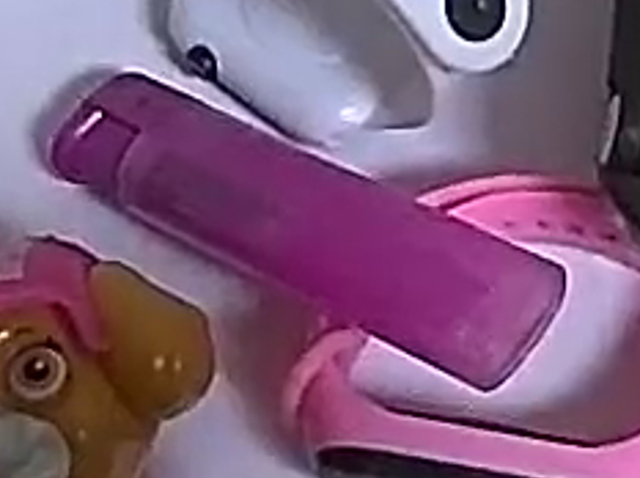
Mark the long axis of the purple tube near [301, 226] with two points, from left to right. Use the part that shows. [63, 105] and [540, 344]
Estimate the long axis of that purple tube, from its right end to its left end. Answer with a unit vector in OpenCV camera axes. (-0.76, -0.39, 0.53)
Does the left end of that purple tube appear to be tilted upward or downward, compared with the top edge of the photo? Upward.
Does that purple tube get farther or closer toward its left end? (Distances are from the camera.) Farther.
